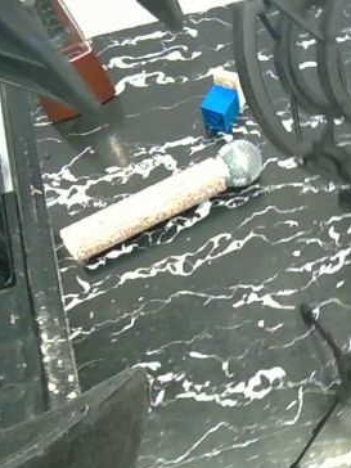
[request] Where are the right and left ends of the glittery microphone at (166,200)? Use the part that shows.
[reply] (260,153) and (67,249)
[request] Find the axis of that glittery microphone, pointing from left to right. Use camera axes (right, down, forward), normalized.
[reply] x=0.89, y=-0.46, z=0.01
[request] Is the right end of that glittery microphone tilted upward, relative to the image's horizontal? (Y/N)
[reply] Y
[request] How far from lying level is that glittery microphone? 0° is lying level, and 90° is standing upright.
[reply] 2 degrees.
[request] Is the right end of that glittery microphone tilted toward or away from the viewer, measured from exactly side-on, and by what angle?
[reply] 2 degrees away.
